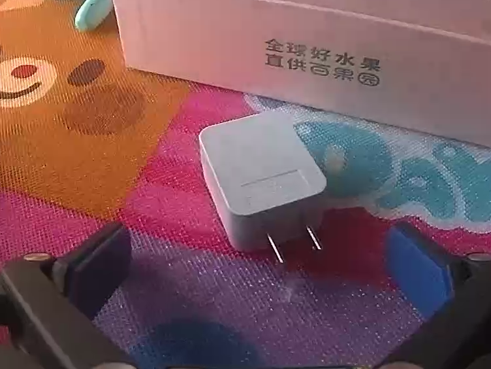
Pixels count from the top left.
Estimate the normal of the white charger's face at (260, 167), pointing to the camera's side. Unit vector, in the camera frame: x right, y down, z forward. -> (-0.02, -0.65, -0.76)
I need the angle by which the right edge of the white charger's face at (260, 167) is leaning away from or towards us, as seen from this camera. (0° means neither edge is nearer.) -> 0°
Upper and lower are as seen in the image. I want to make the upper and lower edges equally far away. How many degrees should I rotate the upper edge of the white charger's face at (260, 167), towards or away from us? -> turn it 43° towards us
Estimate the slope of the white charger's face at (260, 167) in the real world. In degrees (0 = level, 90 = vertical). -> 1°
